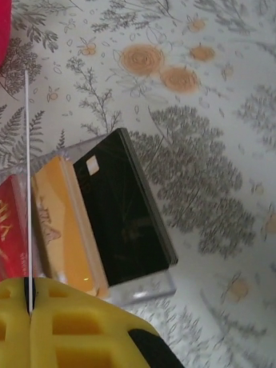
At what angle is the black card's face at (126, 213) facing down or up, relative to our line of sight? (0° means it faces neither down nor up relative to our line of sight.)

3° up

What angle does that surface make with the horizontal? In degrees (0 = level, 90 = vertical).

45°

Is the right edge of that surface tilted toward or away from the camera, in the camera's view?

toward

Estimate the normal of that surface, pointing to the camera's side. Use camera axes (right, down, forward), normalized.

x=-0.55, y=-0.11, z=-0.83

